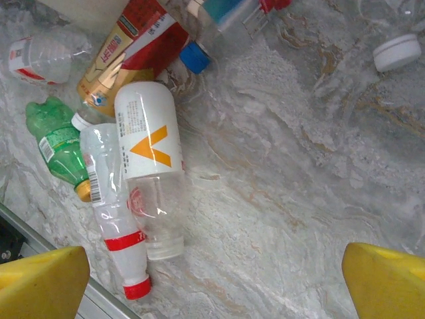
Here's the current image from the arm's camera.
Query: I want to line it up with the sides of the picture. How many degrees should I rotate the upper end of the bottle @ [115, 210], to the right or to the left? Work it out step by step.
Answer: Ends: upper [93, 125]; lower [138, 298]
Result: Turn it right by 15°.
